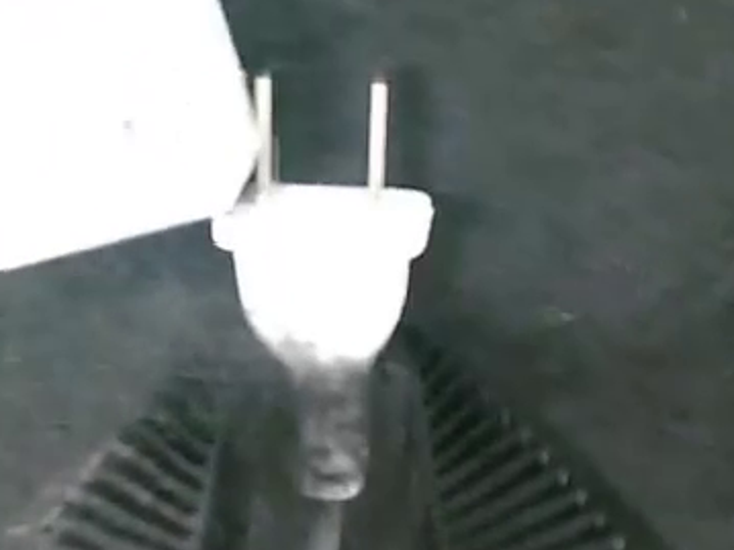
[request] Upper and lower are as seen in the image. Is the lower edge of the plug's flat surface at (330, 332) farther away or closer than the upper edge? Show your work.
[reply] Normal (right, down, forward): x=0.00, y=0.52, z=-0.85
Result: Farther away
